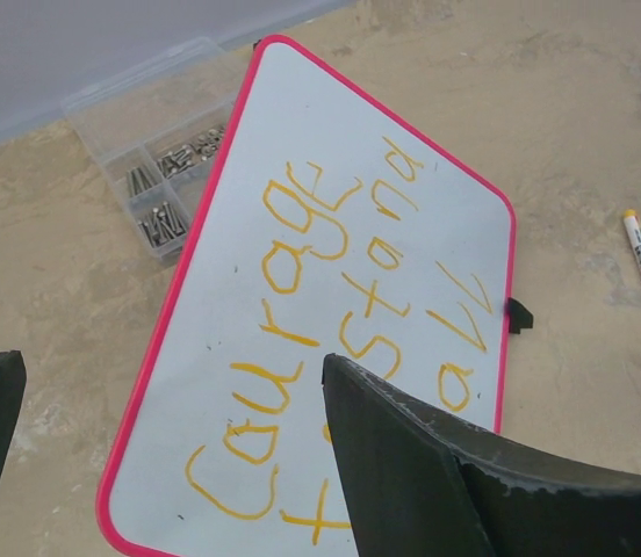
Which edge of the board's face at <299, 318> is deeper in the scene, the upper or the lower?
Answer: upper
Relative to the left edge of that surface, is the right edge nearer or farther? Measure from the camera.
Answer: farther
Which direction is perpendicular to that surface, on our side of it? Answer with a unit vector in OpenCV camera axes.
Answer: x=0.63, y=-0.22, z=-0.74
